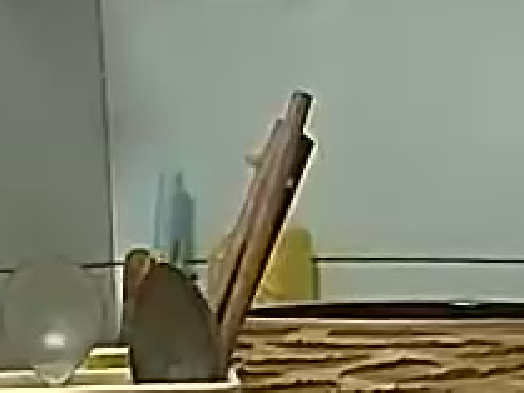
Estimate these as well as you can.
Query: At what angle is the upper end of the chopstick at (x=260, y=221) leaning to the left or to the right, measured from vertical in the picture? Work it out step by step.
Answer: Ends: upper (x=306, y=91); lower (x=213, y=352)
Result: right by 19 degrees
